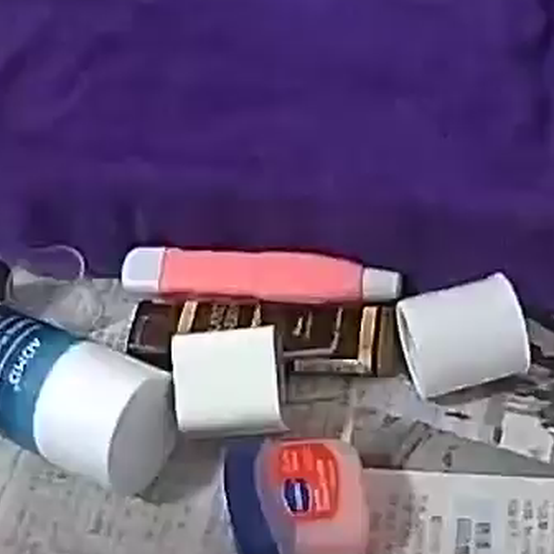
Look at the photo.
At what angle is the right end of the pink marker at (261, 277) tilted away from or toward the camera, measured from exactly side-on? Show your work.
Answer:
Ends: right (401, 284); left (121, 270)
Axis, left to right (right, down, forward): [0.98, 0.05, -0.21]
Result: 13 degrees toward the camera
